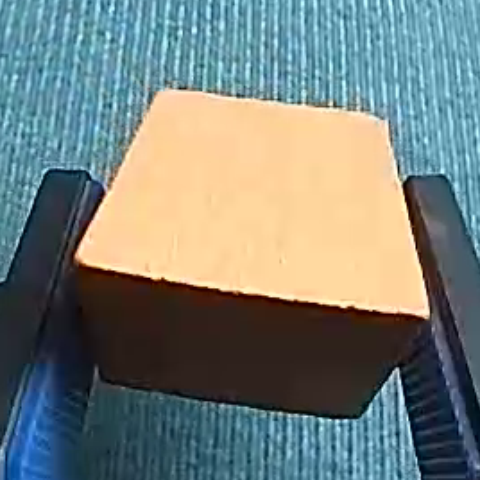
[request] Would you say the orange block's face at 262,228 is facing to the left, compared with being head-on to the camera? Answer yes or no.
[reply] No
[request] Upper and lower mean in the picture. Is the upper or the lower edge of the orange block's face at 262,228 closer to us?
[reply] The lower edge
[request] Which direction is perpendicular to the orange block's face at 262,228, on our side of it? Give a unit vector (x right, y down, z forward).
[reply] [0.11, -0.82, -0.56]
